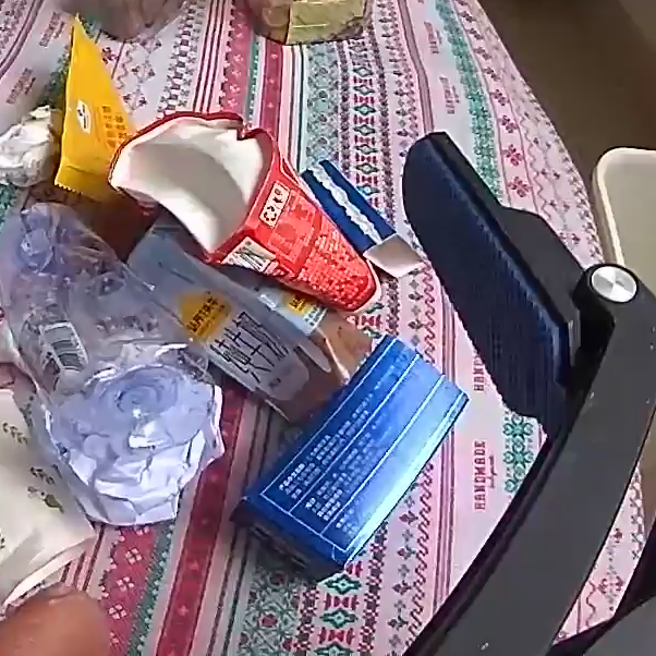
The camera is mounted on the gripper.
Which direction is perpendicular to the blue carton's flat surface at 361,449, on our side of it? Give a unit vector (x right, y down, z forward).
x=0.25, y=-0.45, z=-0.86
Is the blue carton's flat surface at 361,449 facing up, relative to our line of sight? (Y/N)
Y
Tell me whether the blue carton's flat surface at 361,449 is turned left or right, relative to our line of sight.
right
